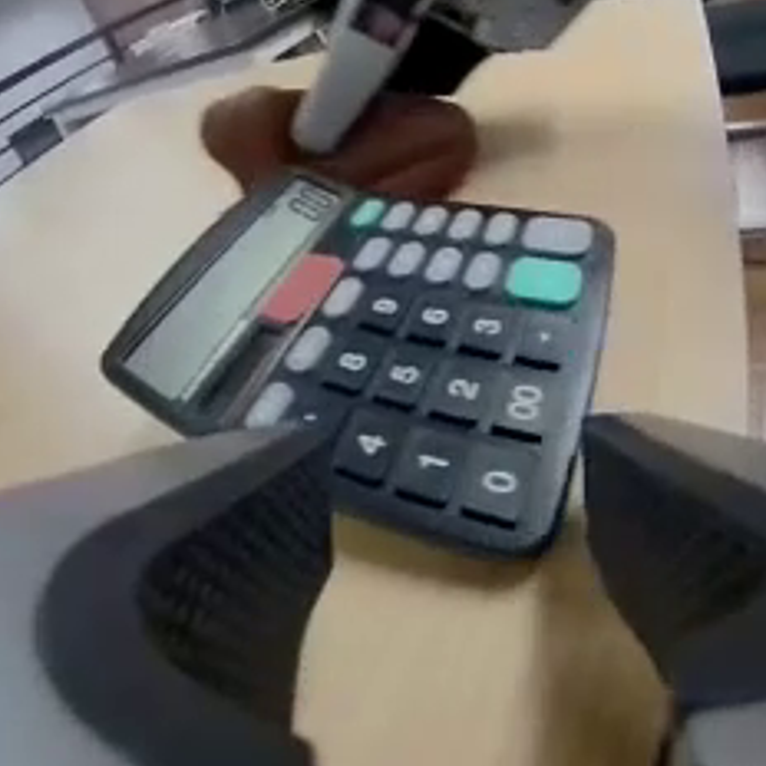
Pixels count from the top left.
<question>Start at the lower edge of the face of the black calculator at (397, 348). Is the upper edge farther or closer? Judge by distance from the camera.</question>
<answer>Farther.</answer>
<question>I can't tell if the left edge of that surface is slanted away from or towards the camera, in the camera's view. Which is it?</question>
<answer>Away from the camera.</answer>
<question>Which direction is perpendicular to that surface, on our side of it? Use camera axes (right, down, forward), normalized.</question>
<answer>(-0.23, -0.45, -0.86)</answer>
